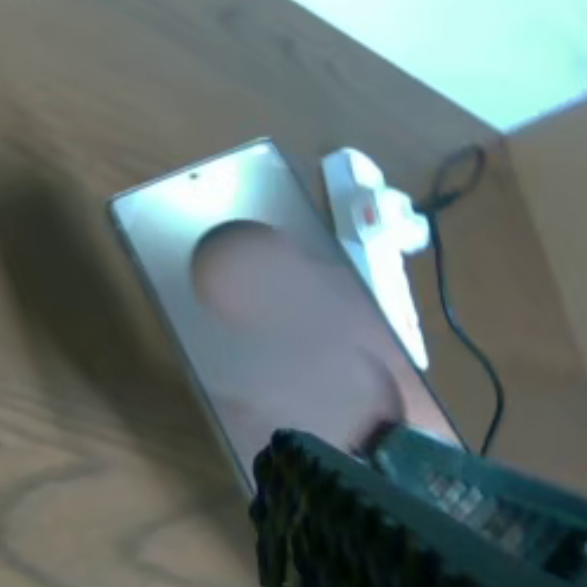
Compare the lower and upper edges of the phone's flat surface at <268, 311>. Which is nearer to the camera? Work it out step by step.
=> Normal (right, down, forward): [0.27, -0.27, -0.92]
Result: The lower edge
